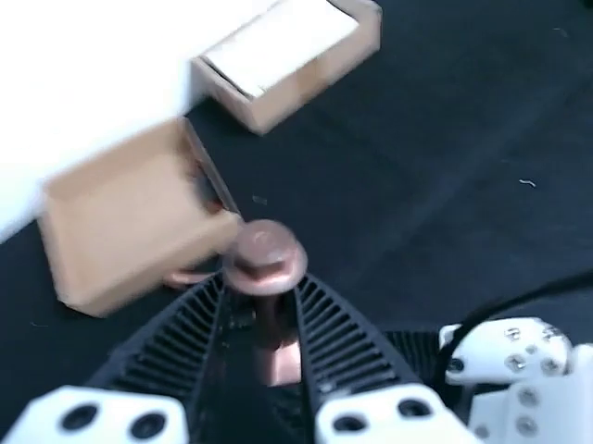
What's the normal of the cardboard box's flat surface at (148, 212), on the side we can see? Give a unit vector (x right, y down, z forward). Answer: [-0.17, -0.45, -0.88]
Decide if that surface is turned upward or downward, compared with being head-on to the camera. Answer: Up
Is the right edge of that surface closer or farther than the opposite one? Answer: Closer
